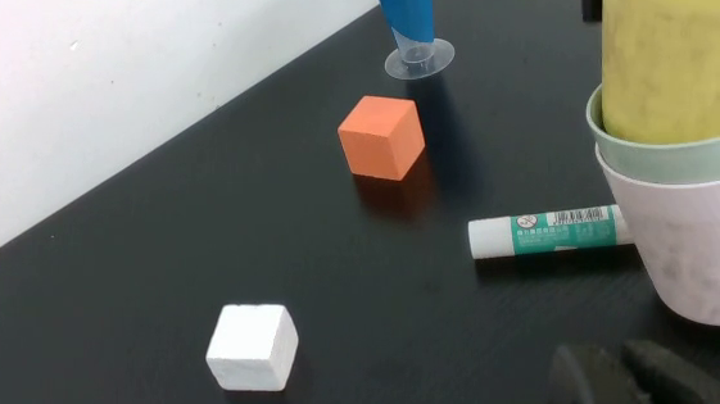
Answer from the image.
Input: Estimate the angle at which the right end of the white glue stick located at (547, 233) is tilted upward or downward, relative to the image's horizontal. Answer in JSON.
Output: {"direction": "up", "degrees": 6}
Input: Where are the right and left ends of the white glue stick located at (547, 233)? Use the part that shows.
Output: (630, 224) and (469, 241)
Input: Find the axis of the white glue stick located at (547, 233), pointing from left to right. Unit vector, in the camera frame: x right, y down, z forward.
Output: (0.94, -0.13, -0.30)
